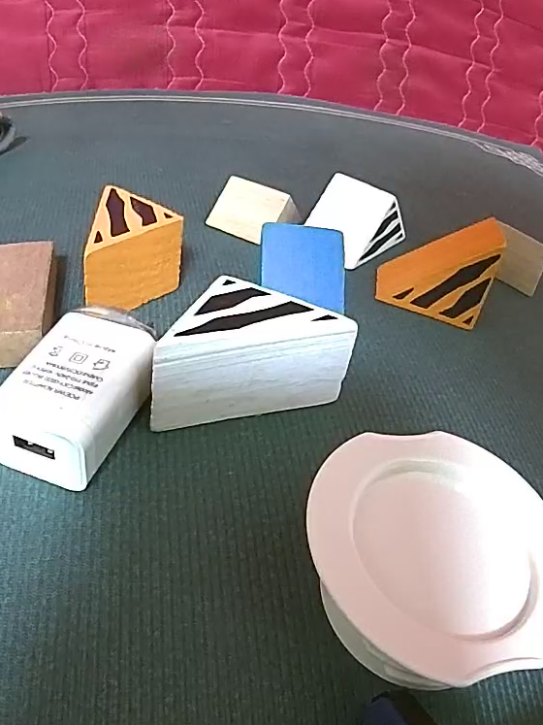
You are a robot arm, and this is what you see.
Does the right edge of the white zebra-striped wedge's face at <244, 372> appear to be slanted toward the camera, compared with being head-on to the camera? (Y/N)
N

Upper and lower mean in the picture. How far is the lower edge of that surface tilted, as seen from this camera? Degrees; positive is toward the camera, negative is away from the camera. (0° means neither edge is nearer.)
-39

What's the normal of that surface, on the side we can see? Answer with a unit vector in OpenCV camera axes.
(0.40, 0.57, -0.72)

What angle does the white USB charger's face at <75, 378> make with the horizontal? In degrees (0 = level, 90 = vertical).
5°

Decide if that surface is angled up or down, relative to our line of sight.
up

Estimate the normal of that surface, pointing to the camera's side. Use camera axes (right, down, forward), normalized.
(0.17, -0.73, -0.66)

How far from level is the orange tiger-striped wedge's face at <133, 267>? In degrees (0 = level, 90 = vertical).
89°

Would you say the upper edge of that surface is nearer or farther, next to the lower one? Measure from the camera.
nearer

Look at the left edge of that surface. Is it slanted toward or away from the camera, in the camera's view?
toward the camera

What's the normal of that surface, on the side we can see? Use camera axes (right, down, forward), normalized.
(0.75, 0.50, -0.42)

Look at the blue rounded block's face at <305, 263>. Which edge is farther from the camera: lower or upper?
the upper edge

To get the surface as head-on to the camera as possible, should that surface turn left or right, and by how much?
turn it left by 12°

